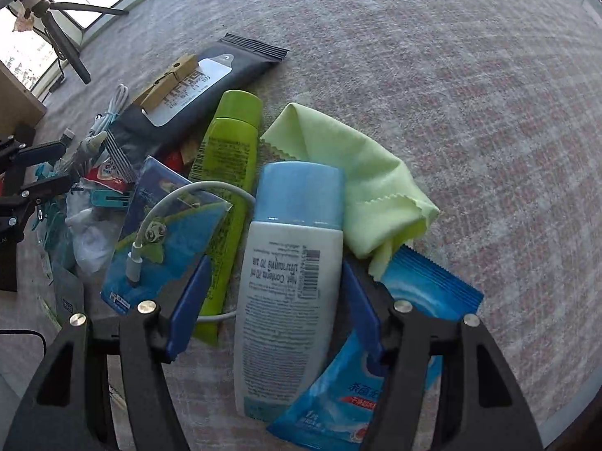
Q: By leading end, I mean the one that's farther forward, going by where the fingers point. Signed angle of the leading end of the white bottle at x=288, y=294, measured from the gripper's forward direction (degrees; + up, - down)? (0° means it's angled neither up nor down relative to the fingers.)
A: 63
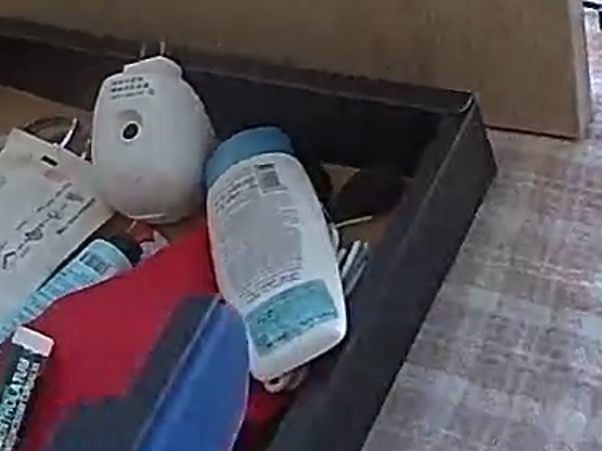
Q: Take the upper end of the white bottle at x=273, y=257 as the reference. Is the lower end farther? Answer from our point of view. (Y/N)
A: N
